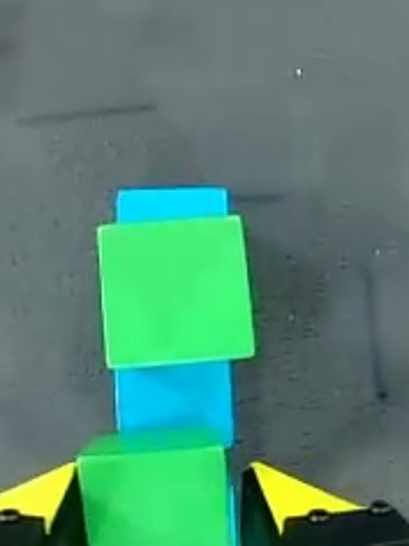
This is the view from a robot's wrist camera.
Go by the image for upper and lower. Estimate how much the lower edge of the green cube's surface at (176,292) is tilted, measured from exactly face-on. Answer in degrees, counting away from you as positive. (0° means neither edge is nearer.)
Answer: -6
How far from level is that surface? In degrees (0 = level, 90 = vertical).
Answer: 1°
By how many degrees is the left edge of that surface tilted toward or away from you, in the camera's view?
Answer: 0°
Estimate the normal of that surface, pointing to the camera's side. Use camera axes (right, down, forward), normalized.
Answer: [0.06, -0.15, -0.99]
